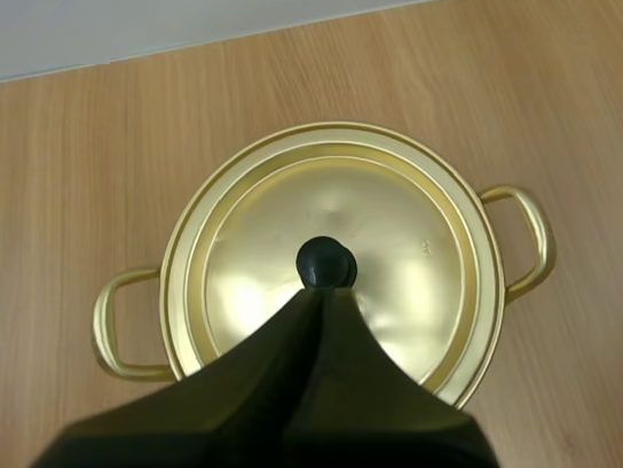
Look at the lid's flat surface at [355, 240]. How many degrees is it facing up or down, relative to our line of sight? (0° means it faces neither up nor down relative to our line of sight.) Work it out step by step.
Normal (right, down, forward): [-0.16, -0.25, -0.96]
Result: 14 degrees up.
